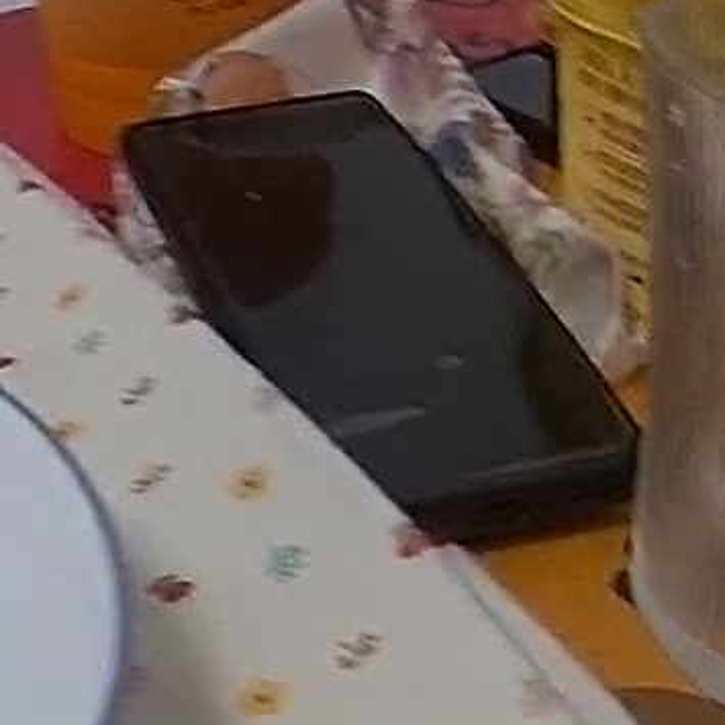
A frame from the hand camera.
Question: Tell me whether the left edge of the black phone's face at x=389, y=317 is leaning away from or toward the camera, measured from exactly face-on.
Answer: toward the camera

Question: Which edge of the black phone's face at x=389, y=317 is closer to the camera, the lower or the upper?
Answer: the lower edge

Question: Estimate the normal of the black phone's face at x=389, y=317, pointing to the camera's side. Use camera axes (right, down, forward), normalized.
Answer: (0.07, -0.84, -0.54)

